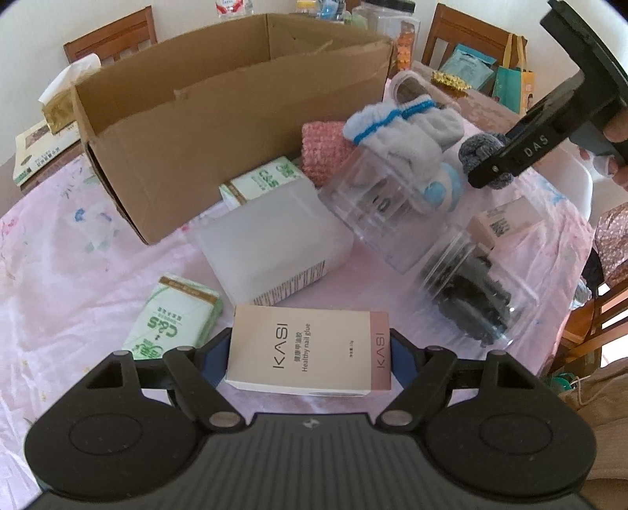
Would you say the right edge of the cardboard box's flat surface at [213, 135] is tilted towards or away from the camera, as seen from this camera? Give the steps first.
Normal (right, down, forward): (0.66, 0.65, -0.37)
Result: Away from the camera.

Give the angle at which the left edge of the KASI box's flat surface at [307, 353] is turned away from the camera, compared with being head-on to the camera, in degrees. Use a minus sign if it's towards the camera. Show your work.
Normal (right, down, forward): (0.04, -0.58, -0.81)
Result: -2

